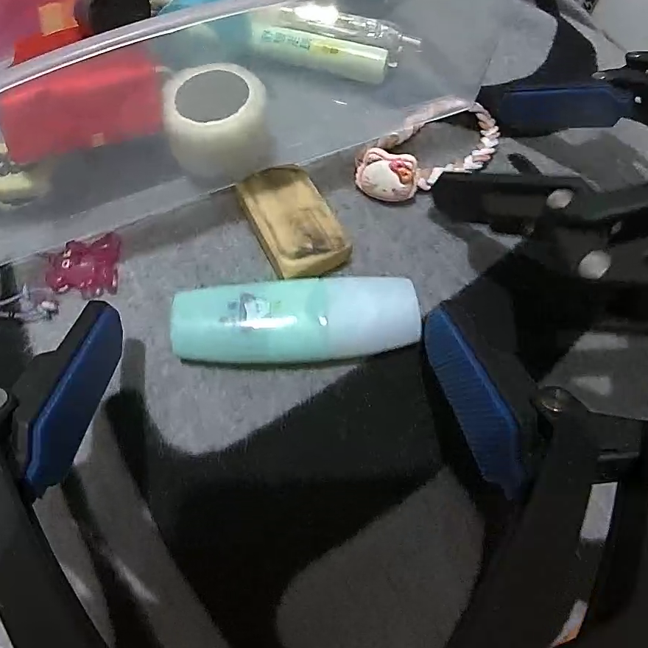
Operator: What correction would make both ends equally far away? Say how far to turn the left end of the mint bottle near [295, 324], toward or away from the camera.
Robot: Turn it away from the camera by 4 deg
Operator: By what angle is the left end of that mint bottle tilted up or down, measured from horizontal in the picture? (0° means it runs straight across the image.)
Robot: Down by 3 deg
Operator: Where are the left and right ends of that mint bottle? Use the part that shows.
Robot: [169, 326] and [421, 314]
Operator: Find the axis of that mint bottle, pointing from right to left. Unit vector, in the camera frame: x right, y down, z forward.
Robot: [-0.99, 0.05, -0.13]
